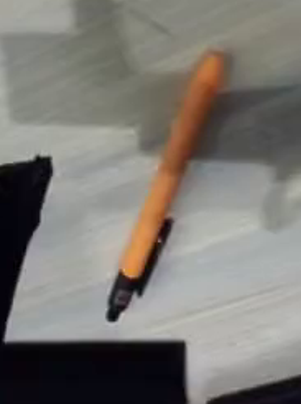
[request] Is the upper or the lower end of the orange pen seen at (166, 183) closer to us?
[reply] upper
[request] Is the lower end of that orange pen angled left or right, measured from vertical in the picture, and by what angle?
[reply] left by 21 degrees
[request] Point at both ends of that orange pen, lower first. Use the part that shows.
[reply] (114, 322) and (216, 51)
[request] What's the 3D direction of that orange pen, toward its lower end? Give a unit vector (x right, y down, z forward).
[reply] (-0.28, 0.77, 0.57)
